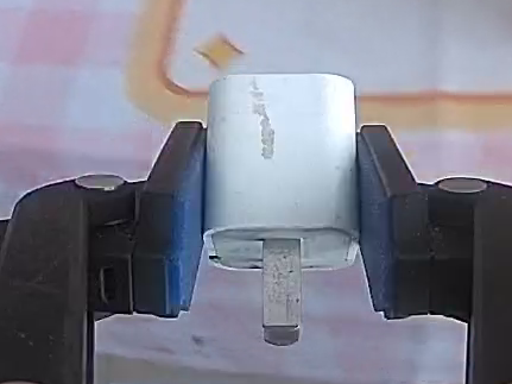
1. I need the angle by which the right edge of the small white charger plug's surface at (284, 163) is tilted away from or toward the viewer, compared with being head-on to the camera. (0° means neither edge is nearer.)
away by 3°
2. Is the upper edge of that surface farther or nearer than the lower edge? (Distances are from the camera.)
farther
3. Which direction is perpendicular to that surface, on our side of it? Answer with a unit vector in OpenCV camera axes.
[0.02, -0.30, -0.95]
